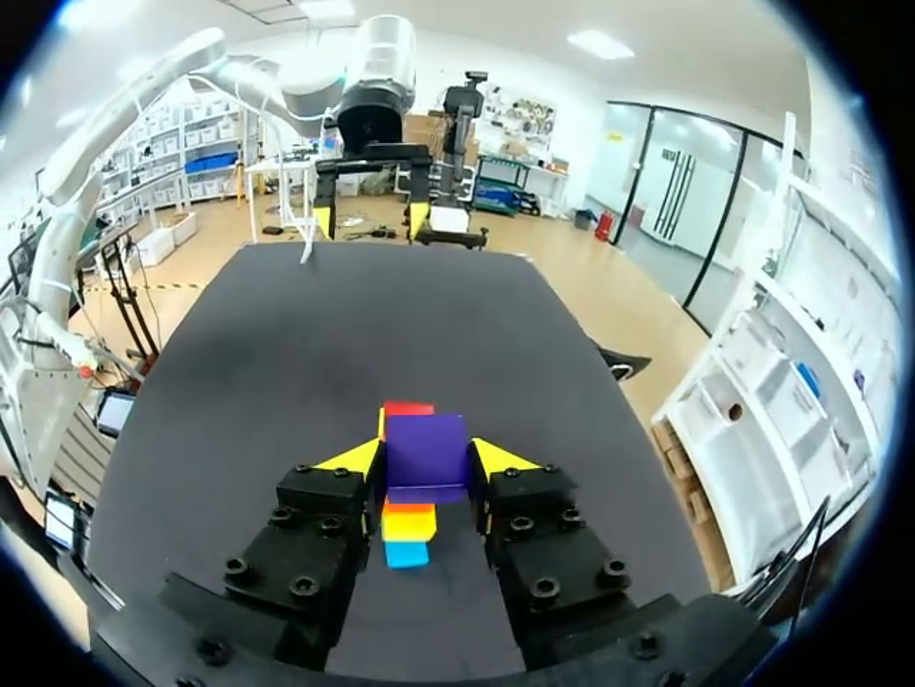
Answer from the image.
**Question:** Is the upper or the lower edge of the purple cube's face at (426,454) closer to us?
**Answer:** The lower edge

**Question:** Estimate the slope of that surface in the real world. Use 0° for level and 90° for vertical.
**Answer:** 14°

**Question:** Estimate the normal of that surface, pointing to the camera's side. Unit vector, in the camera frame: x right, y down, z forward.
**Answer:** (0.09, -0.59, -0.80)

